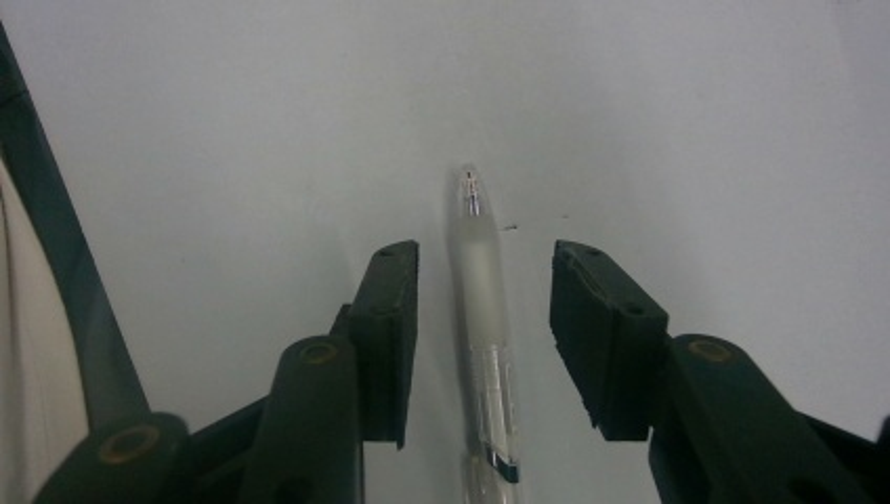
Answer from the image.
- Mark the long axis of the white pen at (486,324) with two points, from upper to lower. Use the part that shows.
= (470,166) and (504,501)
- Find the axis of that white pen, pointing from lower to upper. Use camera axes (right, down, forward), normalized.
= (-0.10, -0.99, -0.01)
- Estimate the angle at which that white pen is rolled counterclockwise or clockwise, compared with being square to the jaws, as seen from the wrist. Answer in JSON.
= {"direction": "CCW", "degrees": 7}
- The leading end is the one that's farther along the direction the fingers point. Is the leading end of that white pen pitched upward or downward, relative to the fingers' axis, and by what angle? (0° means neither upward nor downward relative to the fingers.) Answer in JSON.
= {"direction": "up", "degrees": 72}
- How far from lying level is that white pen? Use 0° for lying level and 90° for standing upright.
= 2 degrees
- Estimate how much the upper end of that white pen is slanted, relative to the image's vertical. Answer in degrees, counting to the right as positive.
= -6
